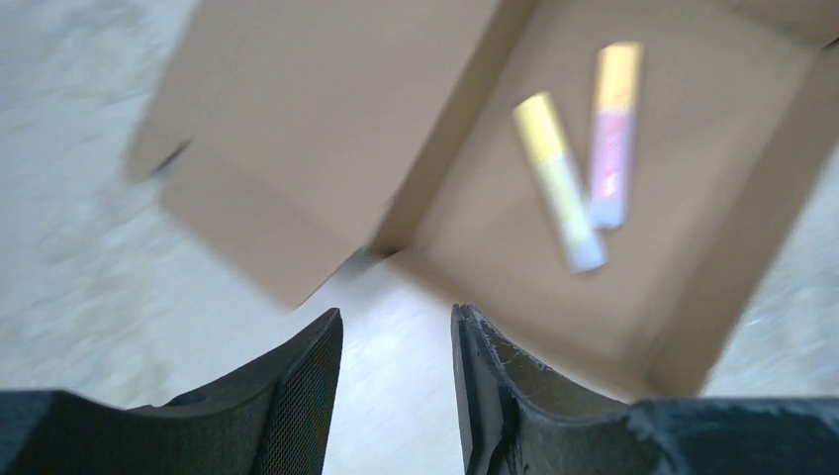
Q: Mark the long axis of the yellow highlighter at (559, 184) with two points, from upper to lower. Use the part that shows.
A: (527, 98) and (591, 269)
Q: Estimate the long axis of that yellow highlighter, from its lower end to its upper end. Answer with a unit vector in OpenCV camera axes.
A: [-0.33, -0.94, 0.06]
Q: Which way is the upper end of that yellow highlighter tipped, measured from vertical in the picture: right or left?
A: left
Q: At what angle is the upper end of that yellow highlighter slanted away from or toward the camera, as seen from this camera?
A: away from the camera by 4°
